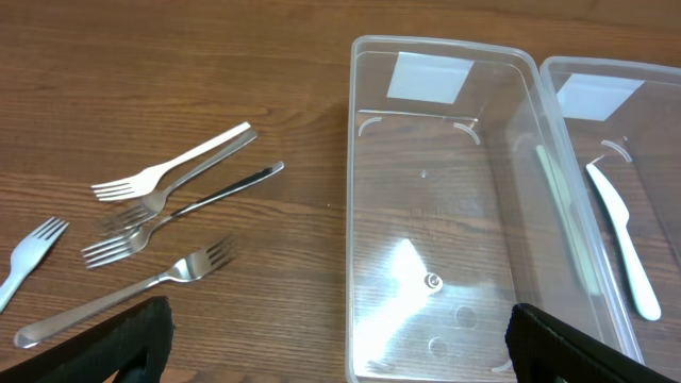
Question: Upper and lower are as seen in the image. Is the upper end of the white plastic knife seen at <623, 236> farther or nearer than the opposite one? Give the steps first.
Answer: Ends: upper <598, 161>; lower <652, 320>
Axis, lower to upper (right, down, forward): (0.07, -0.88, 0.47)
Result: farther

